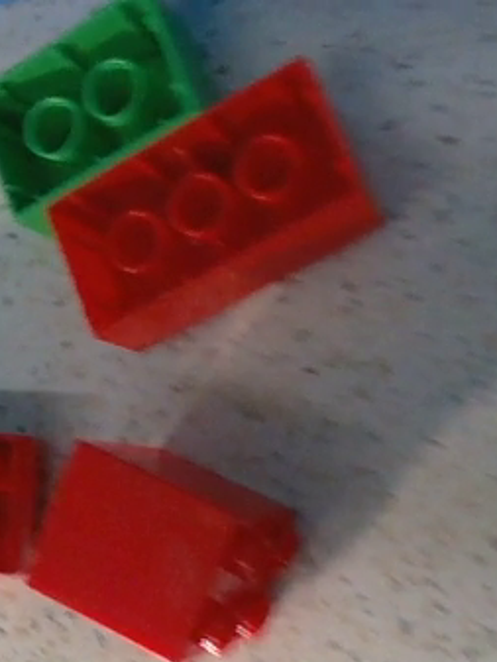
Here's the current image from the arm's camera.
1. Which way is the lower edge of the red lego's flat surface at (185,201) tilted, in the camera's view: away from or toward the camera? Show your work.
Normal (right, down, forward): x=-0.38, y=-0.17, z=-0.91
Result: toward the camera
